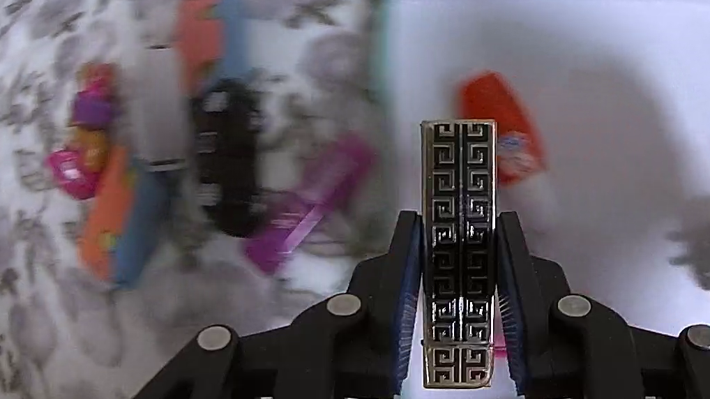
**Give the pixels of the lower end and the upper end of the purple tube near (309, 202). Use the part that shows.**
(255, 264) and (364, 140)

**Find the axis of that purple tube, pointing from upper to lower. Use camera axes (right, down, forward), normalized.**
(-0.66, 0.75, -0.06)

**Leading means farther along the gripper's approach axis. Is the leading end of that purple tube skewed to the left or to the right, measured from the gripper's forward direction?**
right

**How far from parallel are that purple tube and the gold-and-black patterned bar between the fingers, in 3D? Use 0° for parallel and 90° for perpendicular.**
40°

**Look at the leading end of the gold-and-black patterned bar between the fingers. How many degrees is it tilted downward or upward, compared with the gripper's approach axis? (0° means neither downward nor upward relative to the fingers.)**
up by 66°

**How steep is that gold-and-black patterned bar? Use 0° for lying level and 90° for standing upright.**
13°

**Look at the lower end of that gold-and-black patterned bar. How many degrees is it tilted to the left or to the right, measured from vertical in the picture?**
left by 1°

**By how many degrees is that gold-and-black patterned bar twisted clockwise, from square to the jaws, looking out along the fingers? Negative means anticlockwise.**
1

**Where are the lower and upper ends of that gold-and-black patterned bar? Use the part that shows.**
(457, 388) and (462, 120)

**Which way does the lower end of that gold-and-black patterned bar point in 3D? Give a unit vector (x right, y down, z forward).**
(-0.03, 1.00, 0.06)

